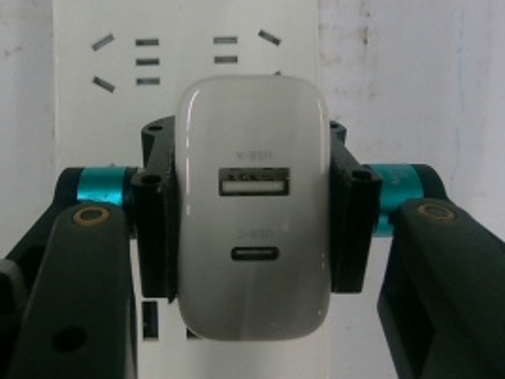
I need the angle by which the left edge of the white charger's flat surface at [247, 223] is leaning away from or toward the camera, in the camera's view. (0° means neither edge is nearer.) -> 5° toward.
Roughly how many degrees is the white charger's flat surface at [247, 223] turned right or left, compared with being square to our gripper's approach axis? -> 1° left.
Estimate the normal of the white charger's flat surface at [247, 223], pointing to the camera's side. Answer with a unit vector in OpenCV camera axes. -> (0.09, 0.07, -0.99)
